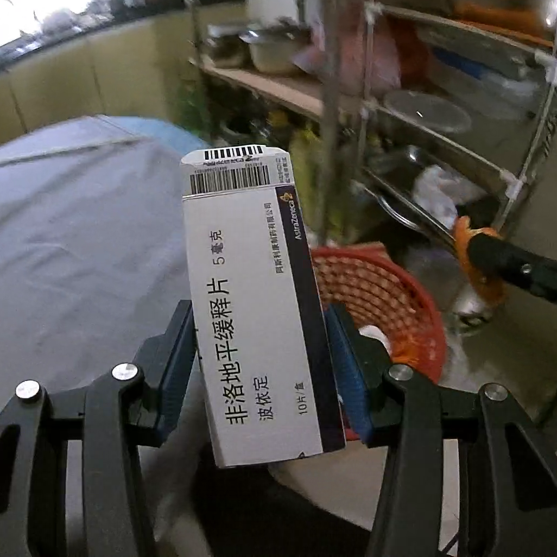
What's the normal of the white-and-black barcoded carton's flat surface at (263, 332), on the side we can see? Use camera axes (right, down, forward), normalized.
x=0.05, y=-0.24, z=-0.97

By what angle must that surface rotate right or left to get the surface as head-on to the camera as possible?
turn it 1 degree left

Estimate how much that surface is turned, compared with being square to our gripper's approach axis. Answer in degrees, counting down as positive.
-38

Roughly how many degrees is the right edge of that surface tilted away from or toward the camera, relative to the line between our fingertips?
1 degree toward the camera

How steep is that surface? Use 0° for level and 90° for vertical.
26 degrees

